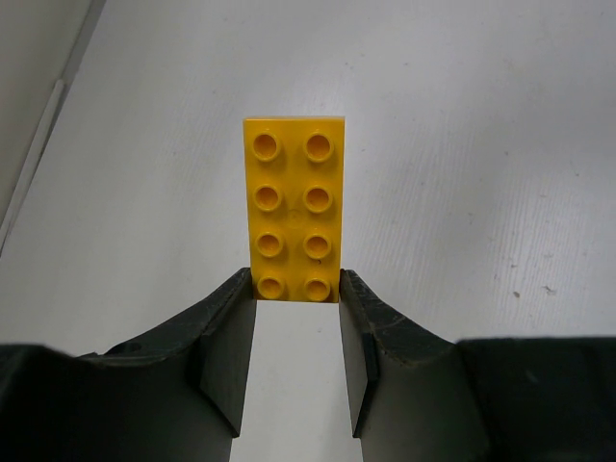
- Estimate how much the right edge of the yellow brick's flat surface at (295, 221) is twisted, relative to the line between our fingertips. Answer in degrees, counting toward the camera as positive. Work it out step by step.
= Normal (right, down, forward): (-0.06, 0.32, -0.94)
Line between the fingertips: (1.00, -0.01, -0.01)
Result: 3
